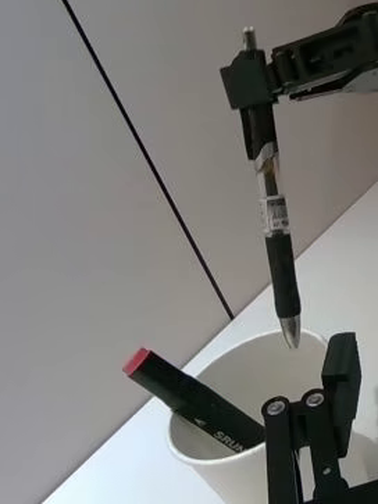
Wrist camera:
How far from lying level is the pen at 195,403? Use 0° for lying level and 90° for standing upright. 56 degrees
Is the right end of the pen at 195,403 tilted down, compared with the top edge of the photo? Yes
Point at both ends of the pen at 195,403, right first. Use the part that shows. 259,446 and 130,358
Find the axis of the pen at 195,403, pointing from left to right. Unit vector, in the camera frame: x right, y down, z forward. x=0.77, y=0.64, z=0.02
